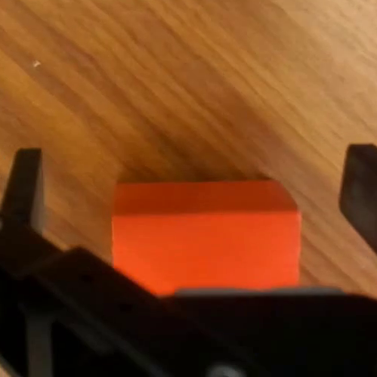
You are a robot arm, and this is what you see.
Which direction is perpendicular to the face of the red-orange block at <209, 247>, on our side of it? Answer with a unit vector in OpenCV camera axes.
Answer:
x=0.09, y=0.32, z=-0.94
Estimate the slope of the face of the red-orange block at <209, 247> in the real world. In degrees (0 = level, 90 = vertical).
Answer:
1°.
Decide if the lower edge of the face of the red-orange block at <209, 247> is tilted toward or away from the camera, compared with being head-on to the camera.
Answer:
Away from the camera.
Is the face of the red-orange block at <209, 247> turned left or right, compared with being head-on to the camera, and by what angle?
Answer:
8° right.
